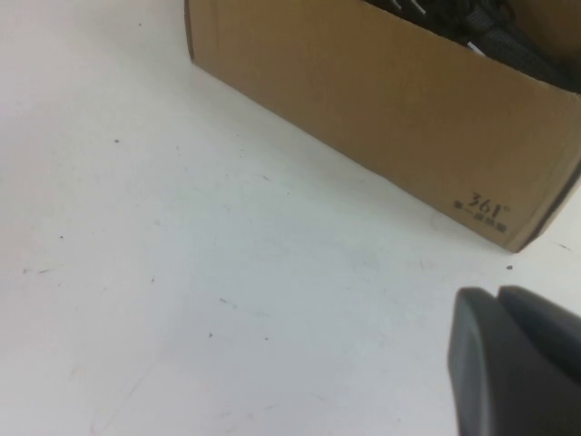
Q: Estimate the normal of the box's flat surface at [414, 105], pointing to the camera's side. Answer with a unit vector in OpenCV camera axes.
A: x=-0.64, y=0.61, z=-0.46
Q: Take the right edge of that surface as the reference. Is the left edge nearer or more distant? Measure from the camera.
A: More distant.
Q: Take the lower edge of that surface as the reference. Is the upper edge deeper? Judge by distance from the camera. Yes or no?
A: No.
